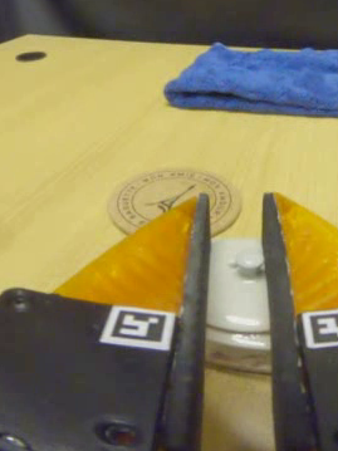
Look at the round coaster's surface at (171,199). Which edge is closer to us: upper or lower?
the lower edge

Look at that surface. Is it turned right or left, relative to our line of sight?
left

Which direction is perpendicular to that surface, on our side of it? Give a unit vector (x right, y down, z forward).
(-0.14, -0.72, -0.68)

